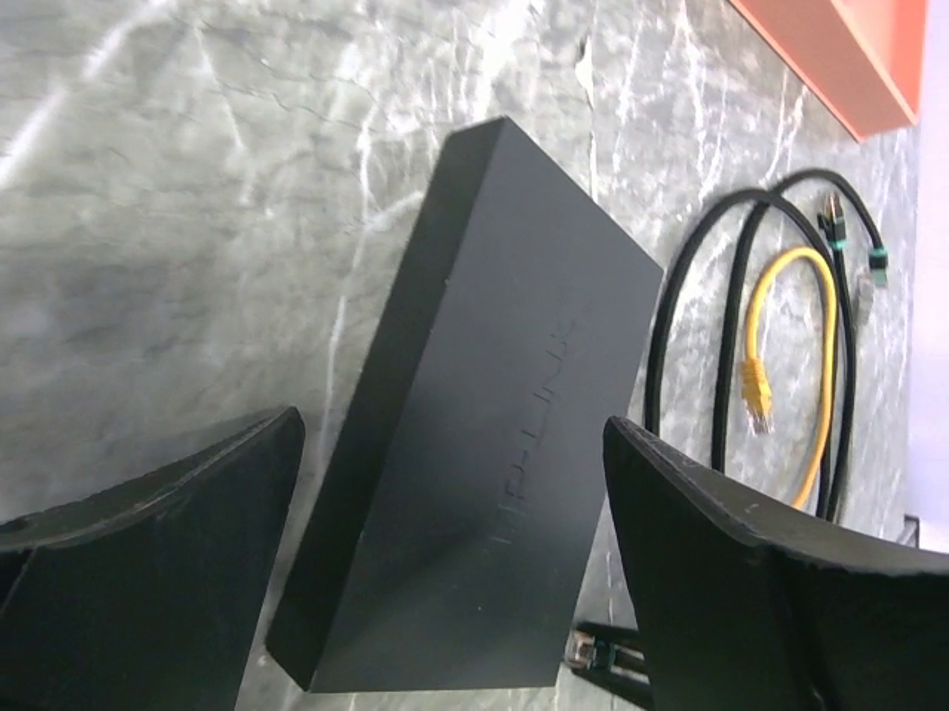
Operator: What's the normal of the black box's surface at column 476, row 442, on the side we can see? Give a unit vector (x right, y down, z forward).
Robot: [0.67, 0.06, -0.74]
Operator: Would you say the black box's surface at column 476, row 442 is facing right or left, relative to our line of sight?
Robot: right
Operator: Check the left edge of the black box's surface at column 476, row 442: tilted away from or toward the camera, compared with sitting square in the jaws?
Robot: toward
